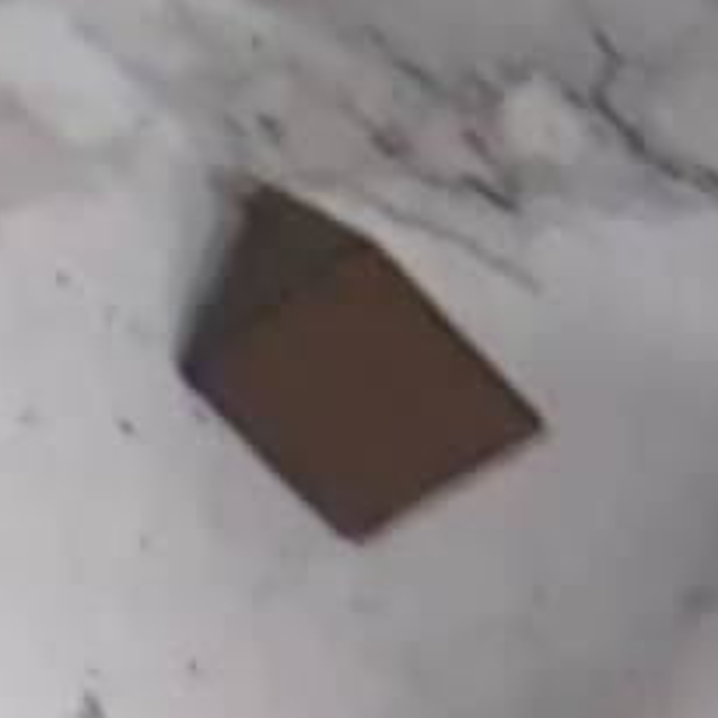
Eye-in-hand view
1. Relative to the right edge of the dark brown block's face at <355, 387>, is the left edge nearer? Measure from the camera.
No.
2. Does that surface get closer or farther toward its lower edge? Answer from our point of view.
Farther.
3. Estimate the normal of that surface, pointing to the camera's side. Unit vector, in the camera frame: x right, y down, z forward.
(-0.30, 0.62, -0.73)
